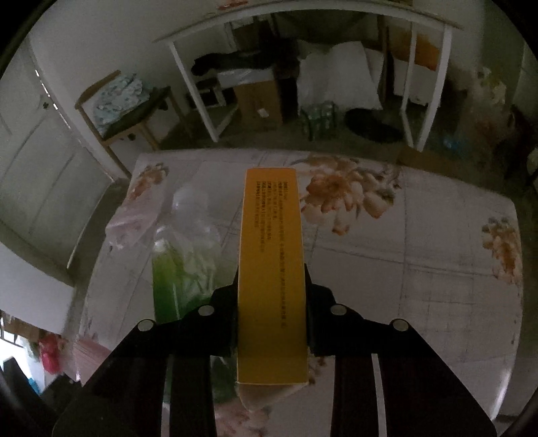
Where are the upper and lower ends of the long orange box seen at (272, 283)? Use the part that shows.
(271, 167) and (274, 397)
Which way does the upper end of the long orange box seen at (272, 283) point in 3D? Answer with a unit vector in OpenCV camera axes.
[0.00, -0.87, 0.50]
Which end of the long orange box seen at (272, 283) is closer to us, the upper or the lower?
The lower end.
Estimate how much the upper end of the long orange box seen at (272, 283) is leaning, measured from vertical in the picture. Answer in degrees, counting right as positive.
-1
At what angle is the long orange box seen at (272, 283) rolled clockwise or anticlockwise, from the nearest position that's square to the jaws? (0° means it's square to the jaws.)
1° anticlockwise.
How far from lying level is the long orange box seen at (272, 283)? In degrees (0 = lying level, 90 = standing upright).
1°.
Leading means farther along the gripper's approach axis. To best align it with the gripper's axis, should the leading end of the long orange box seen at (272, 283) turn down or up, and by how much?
Turn it 47° down.
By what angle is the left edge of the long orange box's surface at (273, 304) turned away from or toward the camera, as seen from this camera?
1° away from the camera.
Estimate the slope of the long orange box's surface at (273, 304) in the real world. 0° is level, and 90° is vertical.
10°.
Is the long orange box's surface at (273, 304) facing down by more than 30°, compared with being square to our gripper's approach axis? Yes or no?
No.
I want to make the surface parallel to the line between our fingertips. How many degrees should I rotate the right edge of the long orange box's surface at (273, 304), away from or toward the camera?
0°.
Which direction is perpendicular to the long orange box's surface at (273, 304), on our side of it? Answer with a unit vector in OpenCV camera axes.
[-0.03, -0.50, -0.87]
